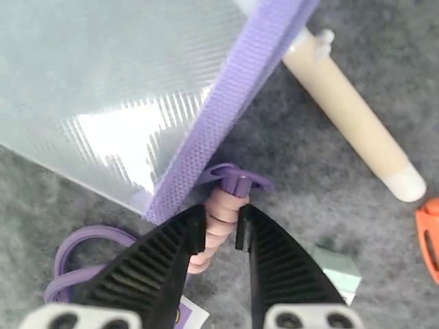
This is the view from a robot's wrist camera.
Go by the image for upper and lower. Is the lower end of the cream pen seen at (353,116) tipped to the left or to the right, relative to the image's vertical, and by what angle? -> 38 deg to the right
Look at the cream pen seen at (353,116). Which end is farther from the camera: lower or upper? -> the lower end
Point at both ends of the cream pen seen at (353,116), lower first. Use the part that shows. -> (417,199) and (292,37)
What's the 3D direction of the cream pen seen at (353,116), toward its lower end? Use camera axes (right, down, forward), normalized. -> [0.66, 0.74, 0.14]
